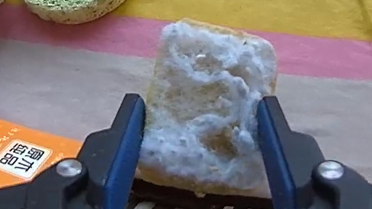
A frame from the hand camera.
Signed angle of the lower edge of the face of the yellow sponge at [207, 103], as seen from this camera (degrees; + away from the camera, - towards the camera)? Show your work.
Normal (right, down, forward): [-0.03, -0.22, -0.98]
Result: -13
